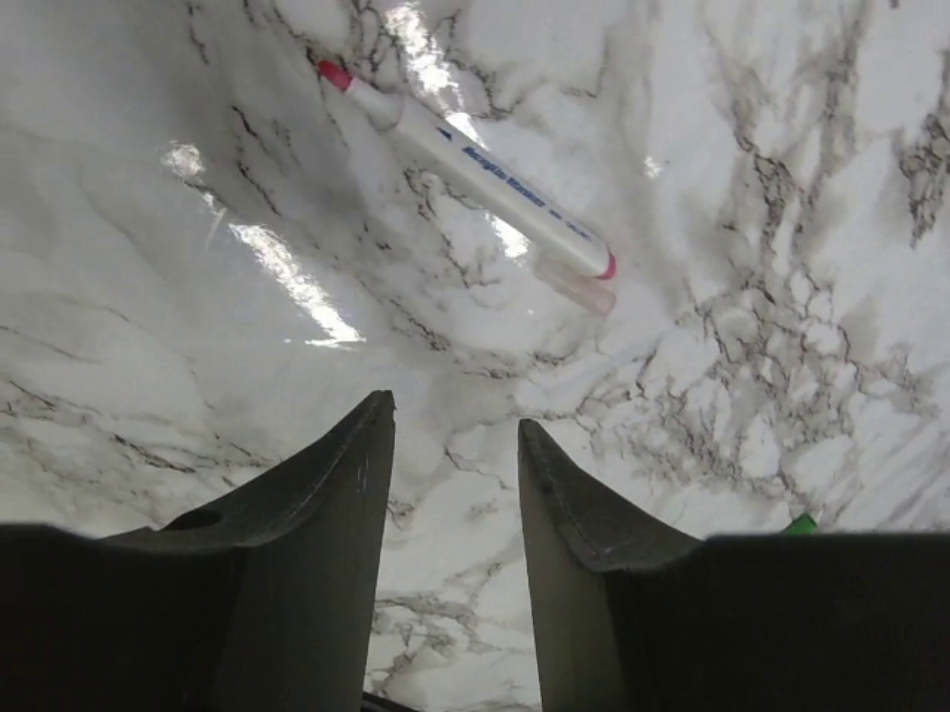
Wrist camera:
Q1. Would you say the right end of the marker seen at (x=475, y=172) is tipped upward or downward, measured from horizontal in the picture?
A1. down

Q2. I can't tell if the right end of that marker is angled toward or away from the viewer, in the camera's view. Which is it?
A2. away

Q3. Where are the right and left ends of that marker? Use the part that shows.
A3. (x=615, y=273) and (x=320, y=60)

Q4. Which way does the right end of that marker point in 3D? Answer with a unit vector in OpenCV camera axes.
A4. x=0.73, y=0.34, z=0.59

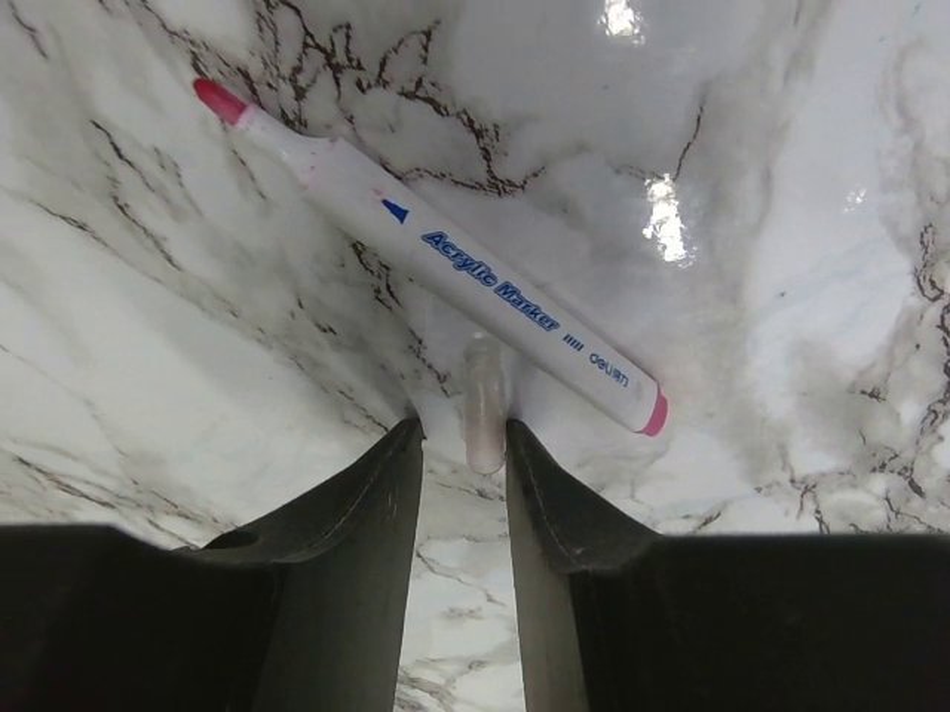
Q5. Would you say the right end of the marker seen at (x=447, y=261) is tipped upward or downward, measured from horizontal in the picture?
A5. down

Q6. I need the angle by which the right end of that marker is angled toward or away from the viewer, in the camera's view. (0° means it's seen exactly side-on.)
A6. away by 24 deg

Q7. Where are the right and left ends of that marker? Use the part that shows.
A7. (x=665, y=423) and (x=197, y=78)

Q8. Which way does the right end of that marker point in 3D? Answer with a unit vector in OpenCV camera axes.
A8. x=0.75, y=0.49, z=0.45

